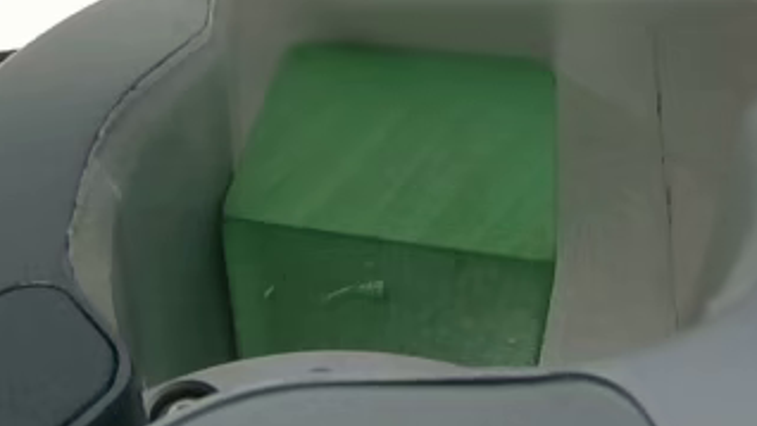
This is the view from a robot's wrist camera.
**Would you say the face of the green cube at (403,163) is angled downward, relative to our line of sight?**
No.

